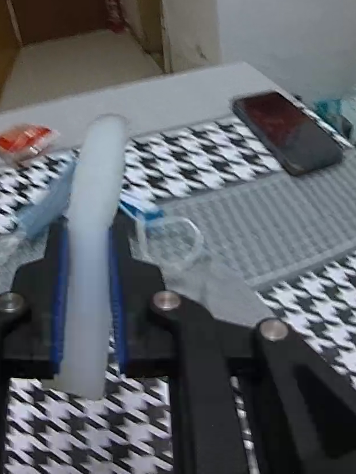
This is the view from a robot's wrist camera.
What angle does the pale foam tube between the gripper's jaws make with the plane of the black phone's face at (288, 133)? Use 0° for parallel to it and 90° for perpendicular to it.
25 degrees

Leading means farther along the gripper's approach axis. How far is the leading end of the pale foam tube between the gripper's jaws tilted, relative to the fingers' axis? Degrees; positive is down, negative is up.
-44

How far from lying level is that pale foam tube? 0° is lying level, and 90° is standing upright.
26 degrees

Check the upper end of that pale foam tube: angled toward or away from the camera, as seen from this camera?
away from the camera

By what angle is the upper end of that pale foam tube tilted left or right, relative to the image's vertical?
4 degrees right

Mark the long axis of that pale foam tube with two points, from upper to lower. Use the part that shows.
(99, 114) and (81, 398)

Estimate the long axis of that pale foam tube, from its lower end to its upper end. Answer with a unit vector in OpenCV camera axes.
x=-0.04, y=-0.96, z=0.27

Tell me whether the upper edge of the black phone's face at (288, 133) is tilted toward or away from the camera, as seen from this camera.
away from the camera

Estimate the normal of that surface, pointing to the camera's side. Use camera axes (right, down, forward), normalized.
x=-0.05, y=-0.65, z=-0.76

